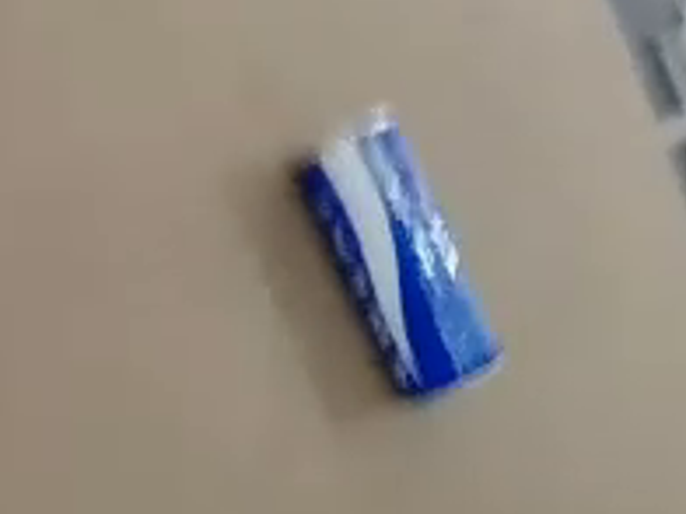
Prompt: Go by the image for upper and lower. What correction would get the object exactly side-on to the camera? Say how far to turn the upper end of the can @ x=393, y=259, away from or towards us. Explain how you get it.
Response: Ends: upper x=338, y=129; lower x=448, y=389
Axis, lower to upper (right, down, forward): x=-0.40, y=-0.92, z=-0.03
Result: Turn it away from us by 3 degrees.

